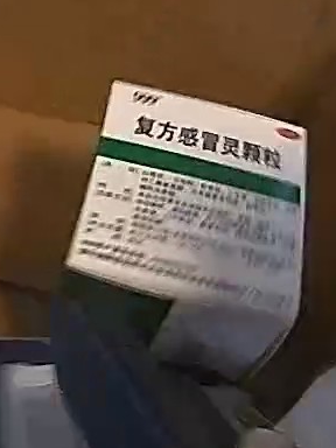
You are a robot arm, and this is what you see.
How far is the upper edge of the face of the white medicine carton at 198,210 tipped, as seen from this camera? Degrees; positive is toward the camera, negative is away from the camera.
-34
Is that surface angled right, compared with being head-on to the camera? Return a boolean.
True
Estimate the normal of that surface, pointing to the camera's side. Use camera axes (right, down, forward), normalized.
(0.20, -0.52, -0.83)
